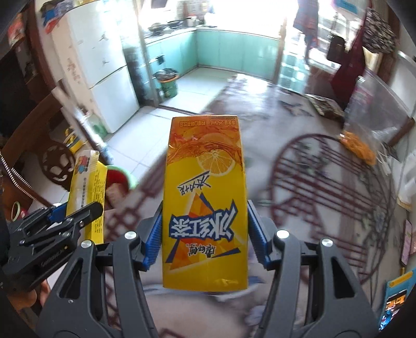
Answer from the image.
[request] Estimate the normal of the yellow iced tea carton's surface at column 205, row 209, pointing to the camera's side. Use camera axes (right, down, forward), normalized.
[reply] (-0.04, -0.36, -0.93)
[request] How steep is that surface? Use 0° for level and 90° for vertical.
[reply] 12 deg.
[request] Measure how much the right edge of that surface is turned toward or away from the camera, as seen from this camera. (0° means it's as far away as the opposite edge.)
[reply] 3 deg toward.
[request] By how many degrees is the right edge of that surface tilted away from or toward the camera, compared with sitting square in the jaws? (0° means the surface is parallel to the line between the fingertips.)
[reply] 3 deg toward.
